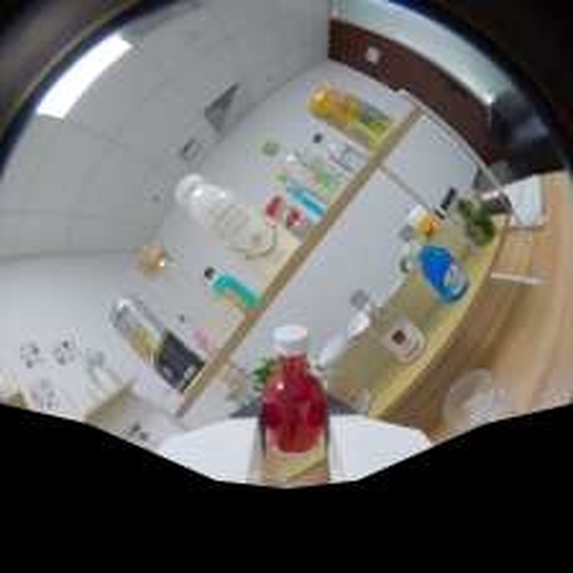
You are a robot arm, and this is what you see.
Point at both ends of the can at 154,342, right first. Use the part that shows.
194,377 and 118,303
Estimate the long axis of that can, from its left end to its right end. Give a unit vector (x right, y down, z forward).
(0.80, 0.60, 0.00)
